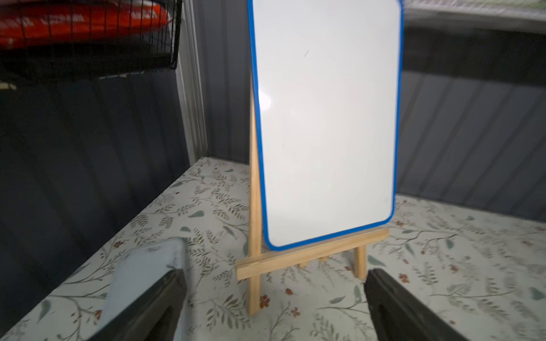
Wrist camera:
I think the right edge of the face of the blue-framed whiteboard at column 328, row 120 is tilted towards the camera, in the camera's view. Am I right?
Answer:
Nope.
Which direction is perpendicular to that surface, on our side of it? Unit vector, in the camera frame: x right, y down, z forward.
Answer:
(0.31, 0.14, -0.94)
